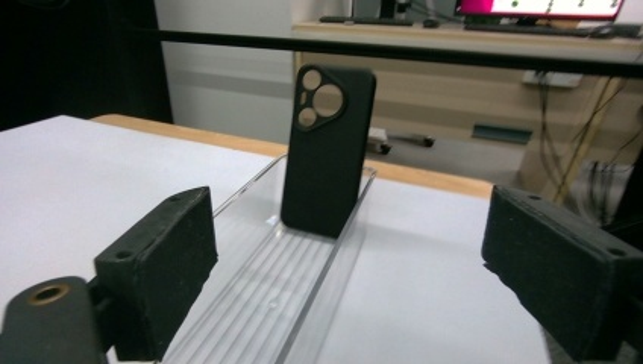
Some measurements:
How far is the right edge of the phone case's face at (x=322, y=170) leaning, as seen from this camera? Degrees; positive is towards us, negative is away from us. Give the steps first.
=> Normal (right, down, forward): x=-0.28, y=0.14, z=-0.95
Result: 16
